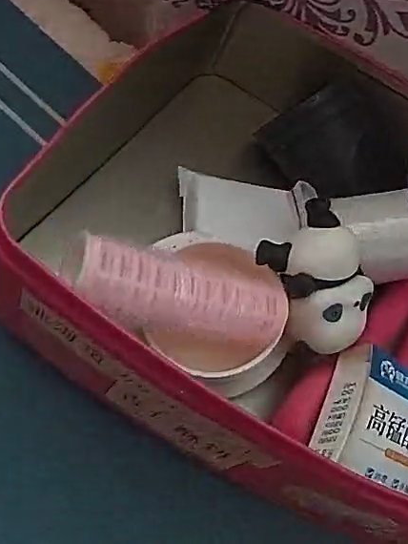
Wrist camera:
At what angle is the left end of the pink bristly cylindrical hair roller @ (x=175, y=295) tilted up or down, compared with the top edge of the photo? Up by 14°
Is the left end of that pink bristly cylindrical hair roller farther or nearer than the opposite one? Nearer
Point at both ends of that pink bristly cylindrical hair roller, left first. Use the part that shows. (x=65, y=264) and (x=286, y=319)
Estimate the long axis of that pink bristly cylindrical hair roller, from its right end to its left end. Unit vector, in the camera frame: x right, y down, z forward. x=-0.86, y=-0.24, z=-0.46
